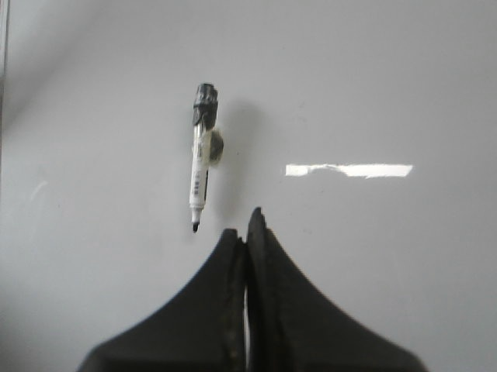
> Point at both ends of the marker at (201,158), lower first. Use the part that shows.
(195,232) and (207,83)
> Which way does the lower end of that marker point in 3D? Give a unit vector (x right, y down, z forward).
(-0.08, 1.00, 0.04)
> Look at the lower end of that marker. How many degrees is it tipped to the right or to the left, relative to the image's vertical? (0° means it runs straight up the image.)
Left by 5°
